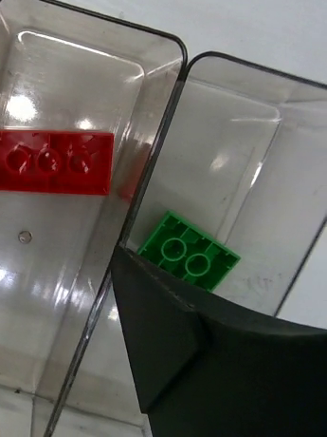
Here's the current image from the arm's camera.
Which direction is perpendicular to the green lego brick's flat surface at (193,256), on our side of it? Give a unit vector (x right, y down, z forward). x=0.24, y=0.28, z=-0.93
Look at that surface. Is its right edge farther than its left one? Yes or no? Yes.
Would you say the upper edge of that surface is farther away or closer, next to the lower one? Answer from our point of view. Closer.
